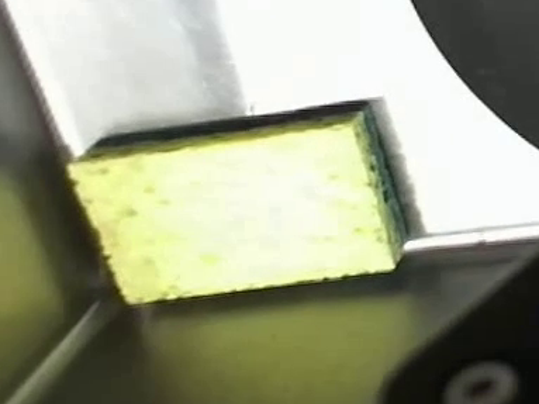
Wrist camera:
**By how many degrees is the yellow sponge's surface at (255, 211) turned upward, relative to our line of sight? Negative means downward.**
-33

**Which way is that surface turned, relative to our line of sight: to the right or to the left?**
to the left

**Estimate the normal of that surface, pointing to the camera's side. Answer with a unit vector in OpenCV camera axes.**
x=-0.40, y=0.50, z=-0.77

